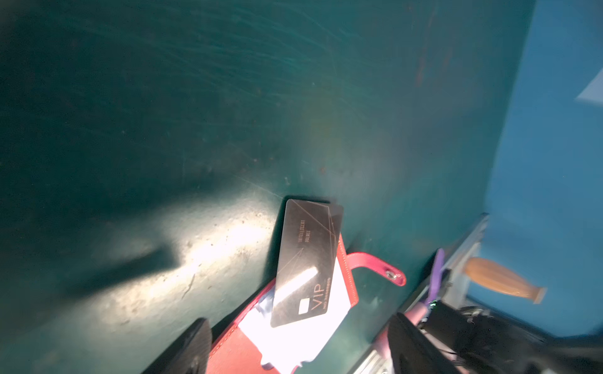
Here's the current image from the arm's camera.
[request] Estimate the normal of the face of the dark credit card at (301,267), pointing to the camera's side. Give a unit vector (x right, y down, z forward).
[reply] x=0.54, y=0.21, z=-0.81
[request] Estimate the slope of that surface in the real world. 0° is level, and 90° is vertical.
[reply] 6 deg.
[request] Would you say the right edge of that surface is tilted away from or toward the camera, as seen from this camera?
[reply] Away from the camera.
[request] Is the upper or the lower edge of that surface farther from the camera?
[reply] The lower edge.
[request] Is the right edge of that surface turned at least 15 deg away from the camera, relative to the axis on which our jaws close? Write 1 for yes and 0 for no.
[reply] 1
